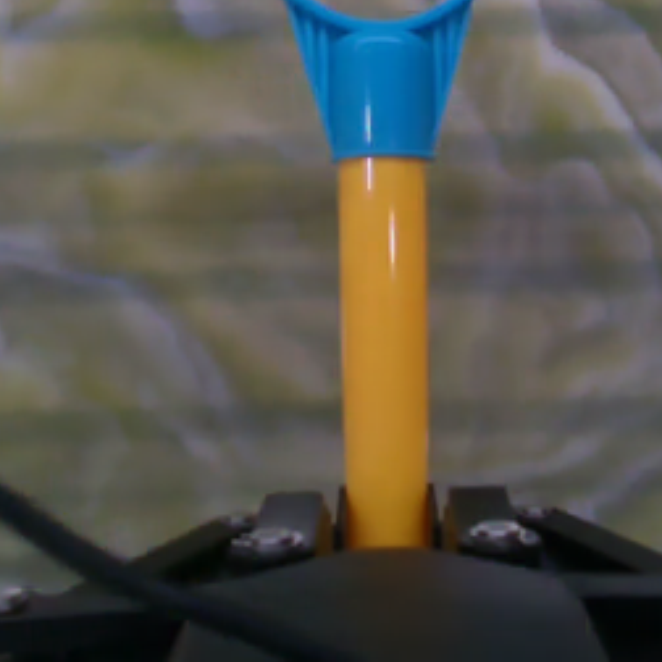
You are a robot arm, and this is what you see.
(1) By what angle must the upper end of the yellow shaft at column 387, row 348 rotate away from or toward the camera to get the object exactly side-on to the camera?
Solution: turn it 1° away from the camera
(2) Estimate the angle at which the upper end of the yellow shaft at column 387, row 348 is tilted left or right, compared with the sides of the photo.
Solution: 0°
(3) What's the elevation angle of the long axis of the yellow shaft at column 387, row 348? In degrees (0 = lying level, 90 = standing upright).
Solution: 6°
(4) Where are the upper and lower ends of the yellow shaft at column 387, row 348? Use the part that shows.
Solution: column 386, row 159 and column 387, row 546
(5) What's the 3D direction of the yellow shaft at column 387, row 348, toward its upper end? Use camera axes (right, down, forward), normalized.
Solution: (0.00, -1.00, 0.00)
